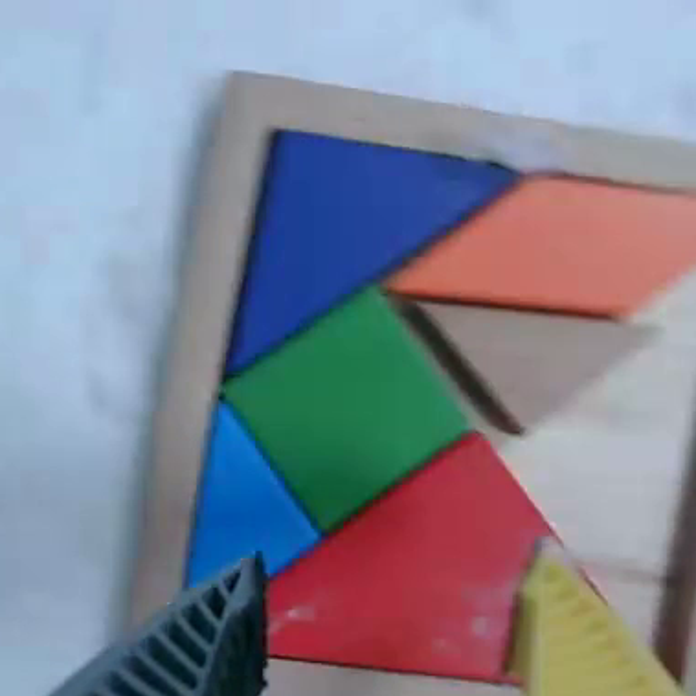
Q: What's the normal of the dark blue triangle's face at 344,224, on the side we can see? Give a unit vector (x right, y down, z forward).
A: x=0.07, y=-0.12, z=-0.99
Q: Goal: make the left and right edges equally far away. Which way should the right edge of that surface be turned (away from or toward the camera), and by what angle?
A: Turn it toward the camera by 4 deg.
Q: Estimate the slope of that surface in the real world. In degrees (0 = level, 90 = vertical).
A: 2 deg.
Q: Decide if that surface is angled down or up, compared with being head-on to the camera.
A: Up.
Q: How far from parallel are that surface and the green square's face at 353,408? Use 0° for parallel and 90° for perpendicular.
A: 3 deg.
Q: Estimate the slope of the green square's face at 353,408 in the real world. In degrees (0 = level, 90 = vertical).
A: 2 deg.
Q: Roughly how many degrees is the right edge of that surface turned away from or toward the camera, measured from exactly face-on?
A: Away by 5 deg.
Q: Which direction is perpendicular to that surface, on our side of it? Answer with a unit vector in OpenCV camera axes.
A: x=0.08, y=-0.07, z=-0.99
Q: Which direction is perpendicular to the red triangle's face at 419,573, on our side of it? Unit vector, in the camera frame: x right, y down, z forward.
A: x=0.07, y=-0.07, z=-1.00
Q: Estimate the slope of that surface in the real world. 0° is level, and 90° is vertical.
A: 2 deg.
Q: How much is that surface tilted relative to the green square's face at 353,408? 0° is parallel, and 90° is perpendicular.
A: 1 deg.
